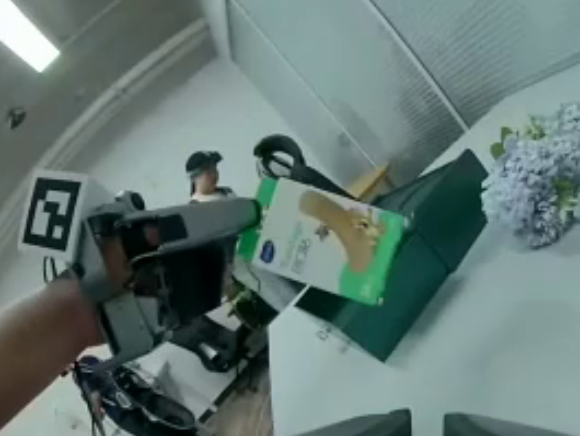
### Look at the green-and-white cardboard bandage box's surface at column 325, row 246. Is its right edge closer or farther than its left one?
closer

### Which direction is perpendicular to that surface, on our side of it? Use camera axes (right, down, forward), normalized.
x=-0.37, y=-0.14, z=-0.92

